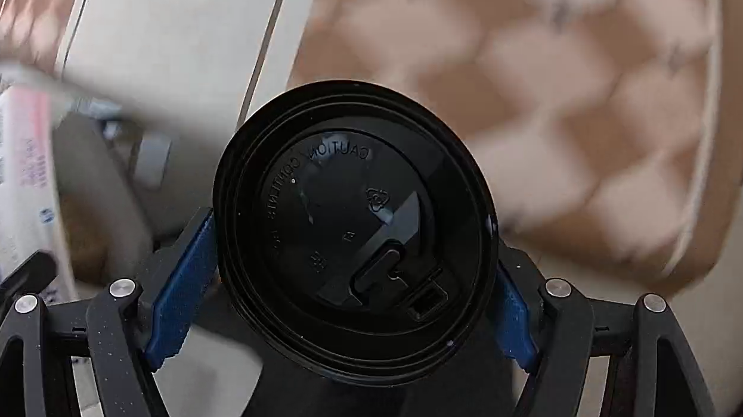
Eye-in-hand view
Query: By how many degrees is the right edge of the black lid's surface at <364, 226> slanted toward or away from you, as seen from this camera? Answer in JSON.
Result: {"direction": "toward", "degrees": 13}
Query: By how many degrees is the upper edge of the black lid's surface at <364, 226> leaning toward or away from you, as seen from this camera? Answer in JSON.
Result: {"direction": "toward", "degrees": 9}
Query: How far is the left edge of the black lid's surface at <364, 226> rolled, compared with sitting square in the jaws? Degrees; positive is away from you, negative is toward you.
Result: 17
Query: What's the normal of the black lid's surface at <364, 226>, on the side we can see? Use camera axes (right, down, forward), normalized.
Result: x=-0.20, y=0.11, z=-0.97
